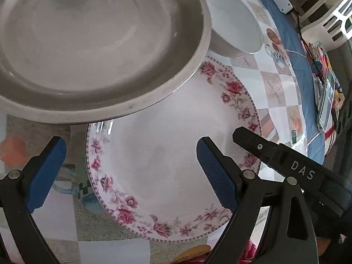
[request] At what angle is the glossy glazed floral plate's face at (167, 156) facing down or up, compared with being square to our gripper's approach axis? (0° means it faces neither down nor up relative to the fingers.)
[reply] Up by 35 deg
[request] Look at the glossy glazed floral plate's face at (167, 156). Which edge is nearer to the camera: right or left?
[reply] Left
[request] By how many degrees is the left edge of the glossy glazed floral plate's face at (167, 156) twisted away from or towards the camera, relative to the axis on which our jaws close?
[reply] Towards by 10 deg
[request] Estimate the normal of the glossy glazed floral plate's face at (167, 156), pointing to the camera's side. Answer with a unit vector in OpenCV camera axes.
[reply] x=0.43, y=-0.12, z=-0.89
